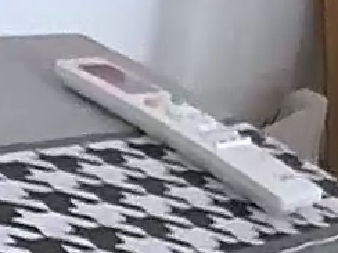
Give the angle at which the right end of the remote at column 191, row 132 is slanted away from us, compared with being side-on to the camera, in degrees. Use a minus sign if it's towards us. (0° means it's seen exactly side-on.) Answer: -33
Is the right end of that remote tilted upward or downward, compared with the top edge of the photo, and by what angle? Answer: down by 32°
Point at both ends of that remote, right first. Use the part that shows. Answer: column 315, row 215 and column 61, row 56
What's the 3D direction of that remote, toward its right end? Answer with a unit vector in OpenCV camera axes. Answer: x=0.73, y=0.41, z=-0.55
